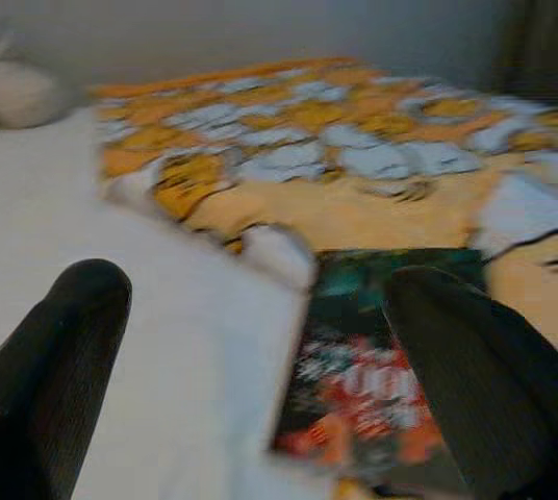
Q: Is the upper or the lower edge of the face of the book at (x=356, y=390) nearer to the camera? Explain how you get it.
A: Normal (right, down, forward): x=-0.22, y=-0.75, z=-0.63
Result: Lower.
